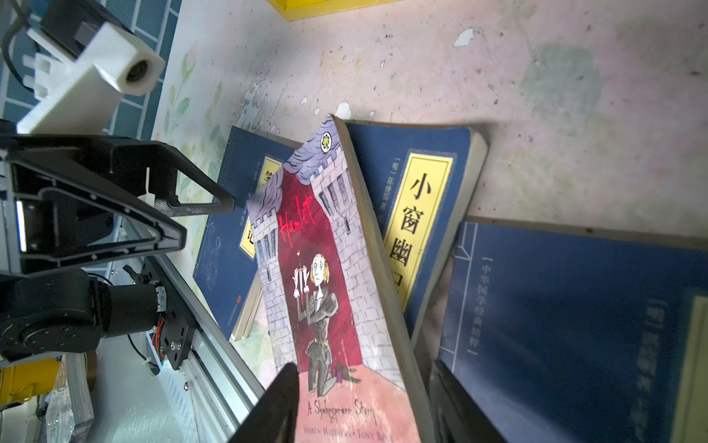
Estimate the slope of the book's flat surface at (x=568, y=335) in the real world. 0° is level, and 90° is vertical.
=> 2°
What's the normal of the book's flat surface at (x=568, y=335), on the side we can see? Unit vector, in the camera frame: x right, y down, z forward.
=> (-0.61, -0.11, -0.79)
